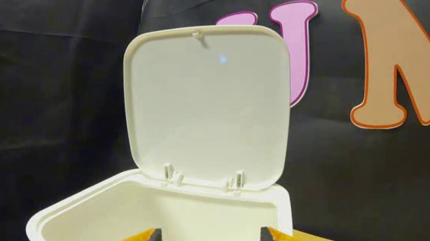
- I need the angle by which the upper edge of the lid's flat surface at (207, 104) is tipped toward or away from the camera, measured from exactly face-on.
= 9 degrees toward
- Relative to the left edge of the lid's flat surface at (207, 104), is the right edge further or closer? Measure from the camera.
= closer
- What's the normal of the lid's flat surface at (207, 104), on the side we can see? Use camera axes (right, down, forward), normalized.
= [-0.29, 0.21, -0.94]
